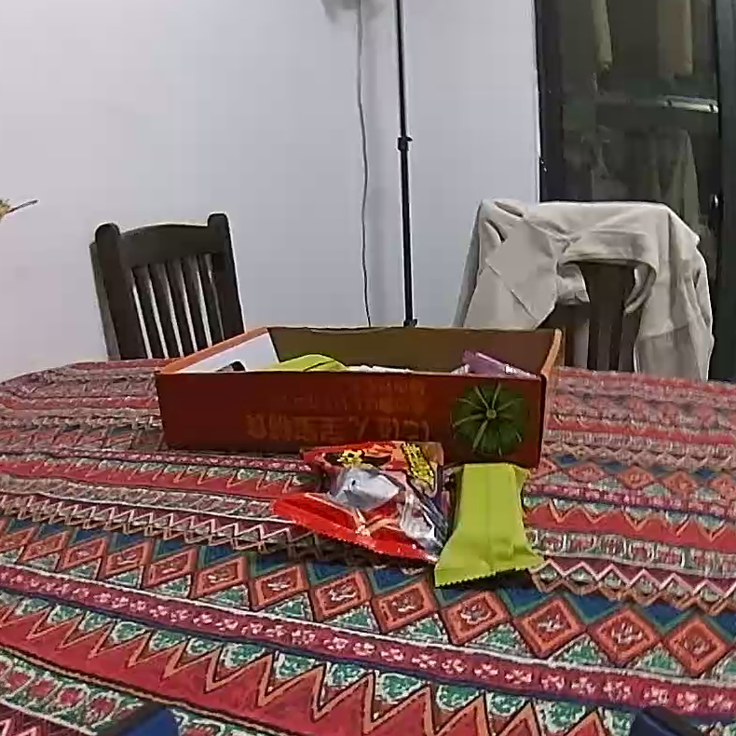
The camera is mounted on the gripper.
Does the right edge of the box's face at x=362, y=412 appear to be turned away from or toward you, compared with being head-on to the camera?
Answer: toward me
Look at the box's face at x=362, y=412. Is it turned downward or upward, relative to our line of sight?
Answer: downward
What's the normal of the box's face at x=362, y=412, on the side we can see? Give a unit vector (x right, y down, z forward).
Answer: [-0.30, 0.25, -0.92]
